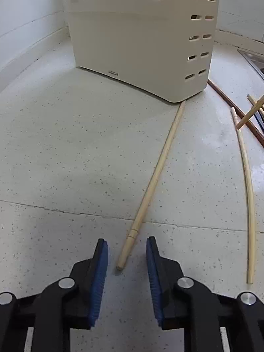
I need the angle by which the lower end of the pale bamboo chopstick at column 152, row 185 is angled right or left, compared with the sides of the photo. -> Left by 21°
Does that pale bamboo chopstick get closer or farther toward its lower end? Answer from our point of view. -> Closer
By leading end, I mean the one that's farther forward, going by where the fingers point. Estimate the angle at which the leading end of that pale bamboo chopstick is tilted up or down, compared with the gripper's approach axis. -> Up by 44°
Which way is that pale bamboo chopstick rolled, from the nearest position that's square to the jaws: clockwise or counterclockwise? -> Clockwise
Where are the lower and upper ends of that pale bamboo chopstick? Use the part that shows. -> column 118, row 269 and column 183, row 100
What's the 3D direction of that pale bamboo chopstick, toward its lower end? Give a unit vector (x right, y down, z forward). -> (-0.35, 0.75, -0.56)
